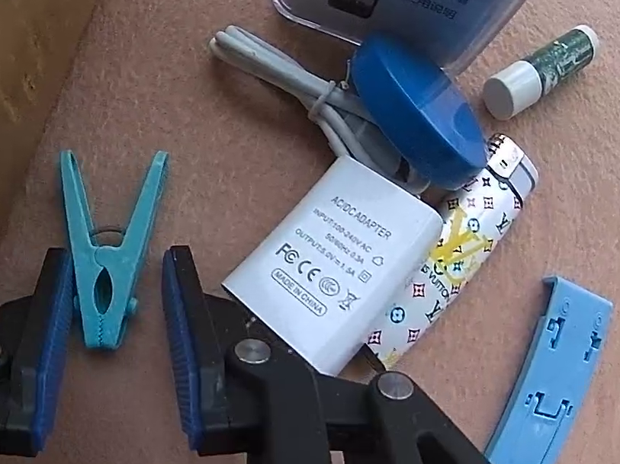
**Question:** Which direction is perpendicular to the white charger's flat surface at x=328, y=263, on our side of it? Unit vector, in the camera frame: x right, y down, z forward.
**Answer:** x=-0.03, y=-0.33, z=-0.94

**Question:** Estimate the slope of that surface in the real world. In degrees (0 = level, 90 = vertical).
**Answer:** 21 degrees.

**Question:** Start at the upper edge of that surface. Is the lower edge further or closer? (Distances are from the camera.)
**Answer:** Closer.

